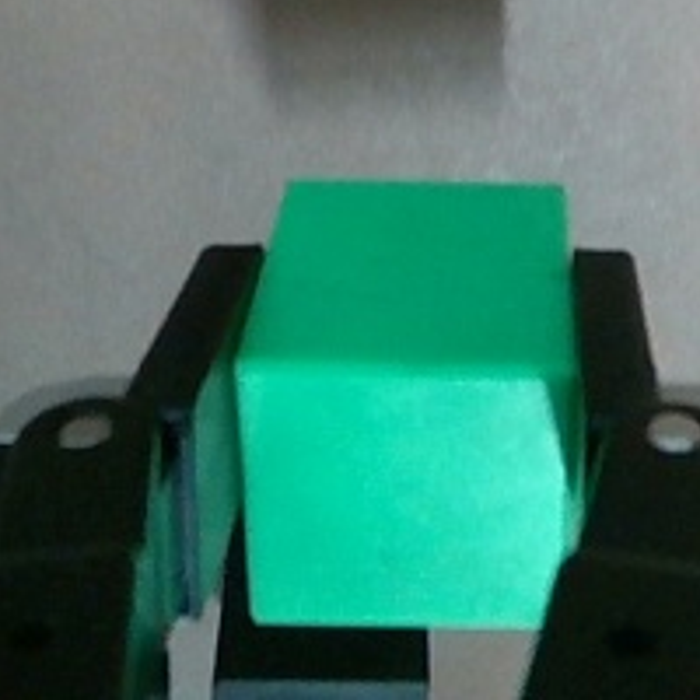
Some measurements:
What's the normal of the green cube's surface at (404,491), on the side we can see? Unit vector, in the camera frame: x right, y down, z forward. (-0.11, 0.56, -0.82)
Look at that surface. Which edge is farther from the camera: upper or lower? Lower
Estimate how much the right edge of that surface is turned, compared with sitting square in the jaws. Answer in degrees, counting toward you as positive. 1
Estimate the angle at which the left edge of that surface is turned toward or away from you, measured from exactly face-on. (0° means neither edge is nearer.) 5° away
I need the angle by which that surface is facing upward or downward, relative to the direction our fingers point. 10° down
